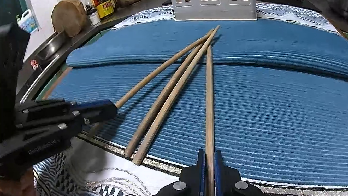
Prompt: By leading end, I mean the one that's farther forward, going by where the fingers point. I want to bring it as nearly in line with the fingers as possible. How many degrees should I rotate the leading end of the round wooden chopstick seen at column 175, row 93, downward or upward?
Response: Turn it downward by 43 degrees

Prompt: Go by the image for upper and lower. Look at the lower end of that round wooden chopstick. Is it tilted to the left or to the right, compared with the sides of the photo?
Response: To the left

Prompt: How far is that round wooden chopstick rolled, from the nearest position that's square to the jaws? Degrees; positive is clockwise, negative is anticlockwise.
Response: 28

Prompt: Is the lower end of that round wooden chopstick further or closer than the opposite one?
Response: Closer

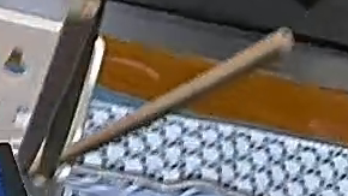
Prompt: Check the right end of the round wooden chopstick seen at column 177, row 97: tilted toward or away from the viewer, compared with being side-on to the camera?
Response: Toward the viewer

